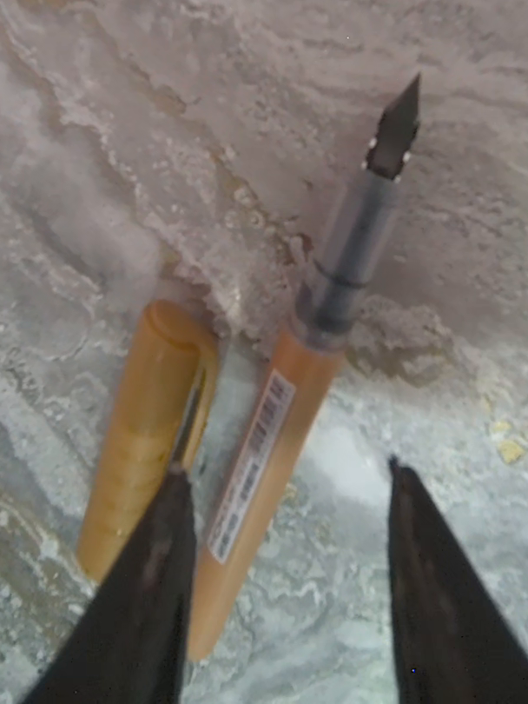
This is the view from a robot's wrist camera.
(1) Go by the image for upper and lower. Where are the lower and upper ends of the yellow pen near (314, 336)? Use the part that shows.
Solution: (185, 656) and (420, 75)
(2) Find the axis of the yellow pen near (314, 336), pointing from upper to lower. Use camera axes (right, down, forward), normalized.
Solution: x=-0.32, y=0.77, z=0.55
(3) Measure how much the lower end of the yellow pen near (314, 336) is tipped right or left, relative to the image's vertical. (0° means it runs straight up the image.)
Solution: Left by 22°
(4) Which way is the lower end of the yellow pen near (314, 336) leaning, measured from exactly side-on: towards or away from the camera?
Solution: Away
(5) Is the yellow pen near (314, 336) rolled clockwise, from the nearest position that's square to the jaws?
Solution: Yep
